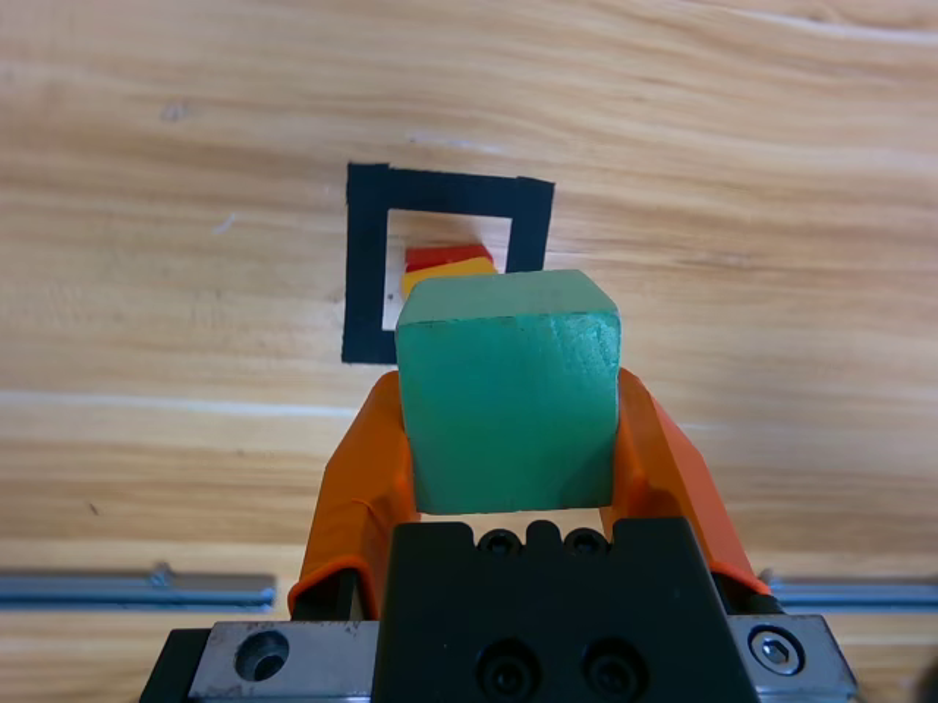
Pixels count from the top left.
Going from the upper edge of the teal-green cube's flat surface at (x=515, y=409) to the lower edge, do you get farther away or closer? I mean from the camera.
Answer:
farther away
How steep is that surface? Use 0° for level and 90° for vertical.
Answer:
6°
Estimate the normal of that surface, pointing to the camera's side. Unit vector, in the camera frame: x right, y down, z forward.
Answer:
[0.00, 0.33, -0.95]
